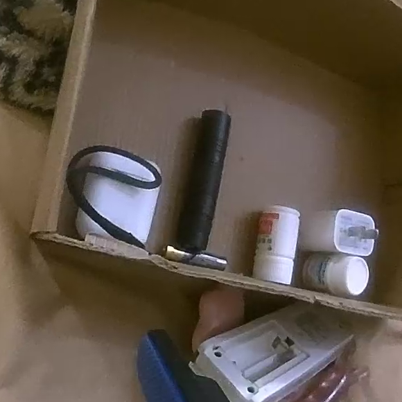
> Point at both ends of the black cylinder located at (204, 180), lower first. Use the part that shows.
(189, 251) and (215, 108)
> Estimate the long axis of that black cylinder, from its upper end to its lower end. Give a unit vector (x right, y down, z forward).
x=-0.20, y=0.96, z=-0.19
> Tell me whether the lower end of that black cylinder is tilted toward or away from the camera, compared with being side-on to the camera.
Toward.
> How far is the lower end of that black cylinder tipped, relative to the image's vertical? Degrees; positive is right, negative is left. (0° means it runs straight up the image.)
-10
